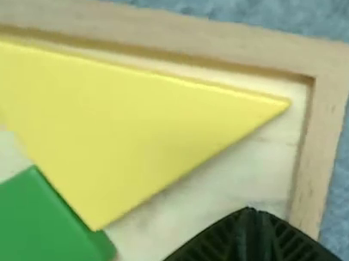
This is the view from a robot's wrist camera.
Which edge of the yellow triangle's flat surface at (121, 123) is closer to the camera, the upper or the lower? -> Upper
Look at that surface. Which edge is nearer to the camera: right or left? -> Right
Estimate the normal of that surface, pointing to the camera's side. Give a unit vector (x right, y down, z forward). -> x=-0.21, y=0.18, z=-0.96
